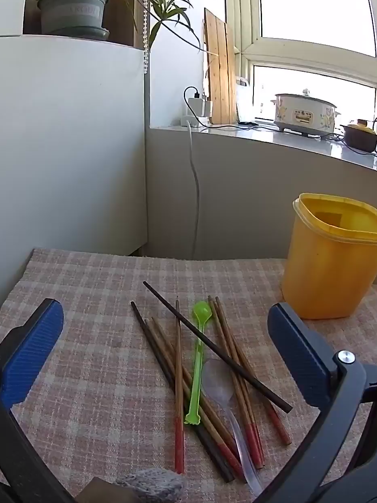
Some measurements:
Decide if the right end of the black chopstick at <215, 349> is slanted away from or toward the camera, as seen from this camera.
toward the camera
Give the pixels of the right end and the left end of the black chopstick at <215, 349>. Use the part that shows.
<290, 411> and <143, 281>
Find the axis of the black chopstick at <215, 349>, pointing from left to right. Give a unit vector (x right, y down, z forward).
(0.66, 0.45, -0.60)
